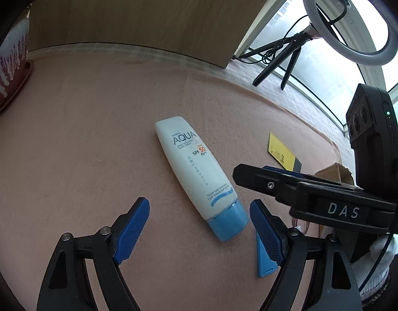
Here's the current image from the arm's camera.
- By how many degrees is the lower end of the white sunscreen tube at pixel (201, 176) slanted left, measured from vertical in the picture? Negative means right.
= -32
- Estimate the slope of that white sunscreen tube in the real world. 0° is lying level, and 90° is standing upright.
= 2°
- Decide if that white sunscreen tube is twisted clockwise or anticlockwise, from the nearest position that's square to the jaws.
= anticlockwise
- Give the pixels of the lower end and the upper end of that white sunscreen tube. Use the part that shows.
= (237, 234) and (165, 117)
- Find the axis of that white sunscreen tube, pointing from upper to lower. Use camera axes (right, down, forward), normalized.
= [0.52, 0.83, -0.19]
